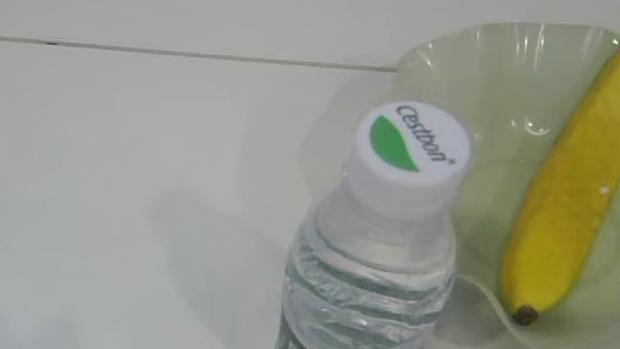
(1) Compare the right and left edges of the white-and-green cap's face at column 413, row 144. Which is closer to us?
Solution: The left edge
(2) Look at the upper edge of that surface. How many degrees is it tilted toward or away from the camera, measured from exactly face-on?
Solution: 42° away from the camera
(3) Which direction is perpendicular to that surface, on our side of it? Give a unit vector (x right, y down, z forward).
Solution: [0.07, -0.63, -0.77]
